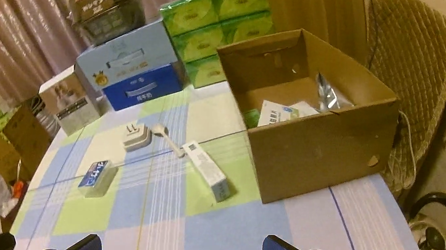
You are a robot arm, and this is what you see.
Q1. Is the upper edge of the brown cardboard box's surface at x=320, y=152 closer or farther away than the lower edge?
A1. Closer.

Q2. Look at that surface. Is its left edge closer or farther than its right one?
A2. Closer.

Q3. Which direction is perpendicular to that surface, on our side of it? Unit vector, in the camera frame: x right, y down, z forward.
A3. (0.10, 0.55, -0.83)

